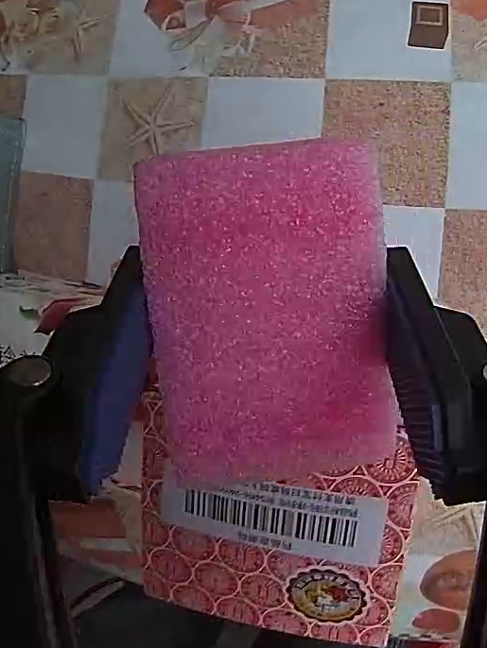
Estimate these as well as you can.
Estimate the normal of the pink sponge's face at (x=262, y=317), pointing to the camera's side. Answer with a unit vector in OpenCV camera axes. (-0.02, 0.26, -0.97)
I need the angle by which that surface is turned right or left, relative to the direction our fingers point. right by 1°
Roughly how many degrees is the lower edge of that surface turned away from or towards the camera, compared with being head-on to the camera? away from the camera by 14°
